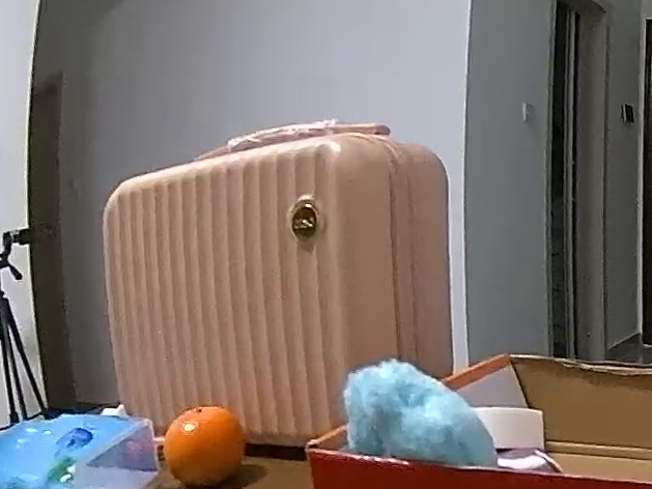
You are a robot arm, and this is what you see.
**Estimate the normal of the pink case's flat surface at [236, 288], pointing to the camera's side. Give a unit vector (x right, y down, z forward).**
[-0.59, 0.06, -0.80]

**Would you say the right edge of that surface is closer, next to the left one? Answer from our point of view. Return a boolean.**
True

